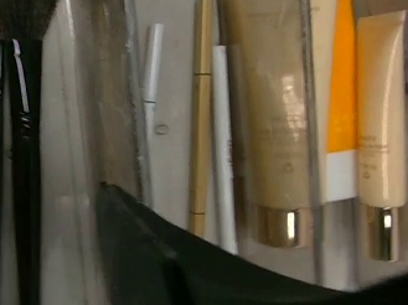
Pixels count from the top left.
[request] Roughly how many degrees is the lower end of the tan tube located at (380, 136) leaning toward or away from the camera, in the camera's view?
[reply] away by 5°
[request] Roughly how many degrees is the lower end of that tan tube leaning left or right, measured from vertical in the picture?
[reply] right by 1°
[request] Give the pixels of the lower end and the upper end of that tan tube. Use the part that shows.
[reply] (382, 260) and (379, 14)
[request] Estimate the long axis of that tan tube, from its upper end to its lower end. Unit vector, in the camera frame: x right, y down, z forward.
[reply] [0.02, 0.99, 0.12]
